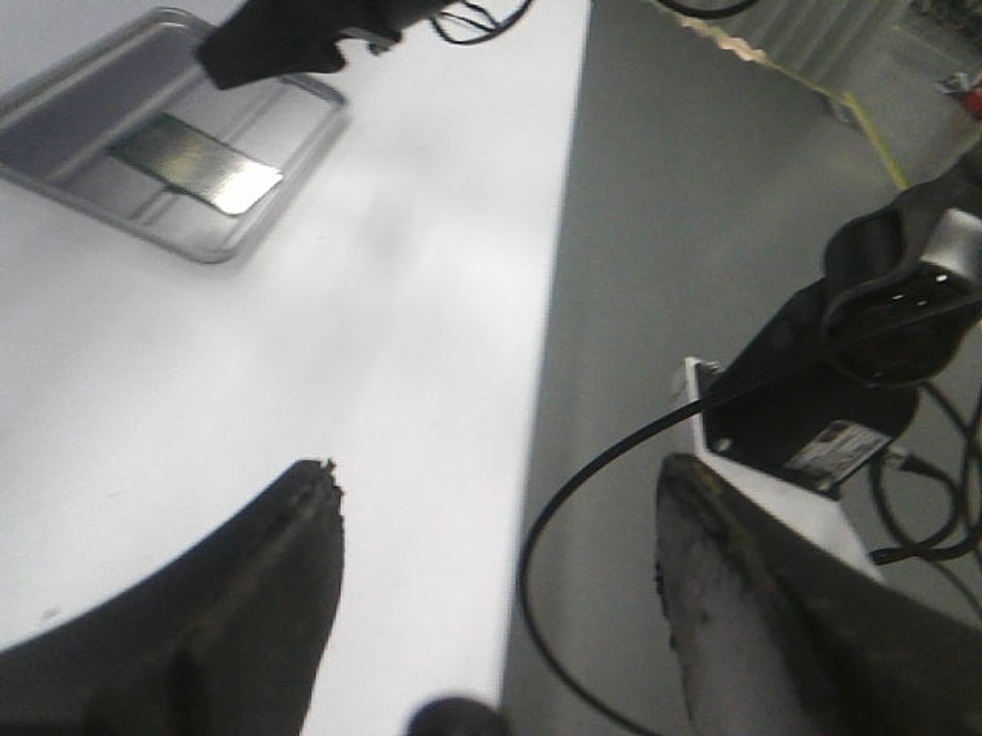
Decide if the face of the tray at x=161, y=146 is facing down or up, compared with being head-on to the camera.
up

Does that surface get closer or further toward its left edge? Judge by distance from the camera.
closer

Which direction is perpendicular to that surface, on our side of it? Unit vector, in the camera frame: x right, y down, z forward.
x=0.41, y=-0.64, z=-0.65

